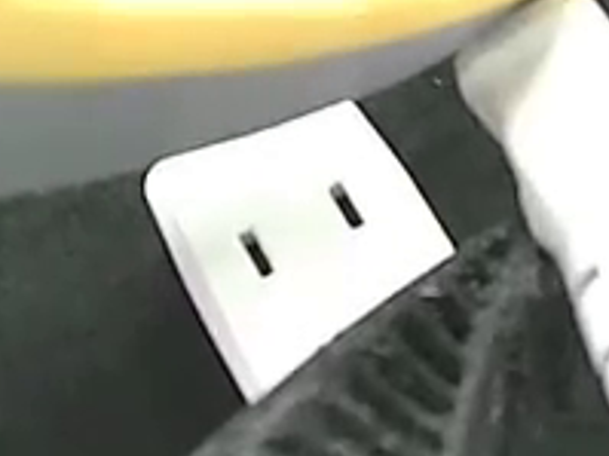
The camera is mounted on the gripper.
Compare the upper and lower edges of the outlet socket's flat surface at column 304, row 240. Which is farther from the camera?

The upper edge.

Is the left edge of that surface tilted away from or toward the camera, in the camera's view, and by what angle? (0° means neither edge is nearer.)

4 deg away from the camera.

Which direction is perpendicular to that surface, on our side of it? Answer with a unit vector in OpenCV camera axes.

(-0.07, -0.37, -0.92)

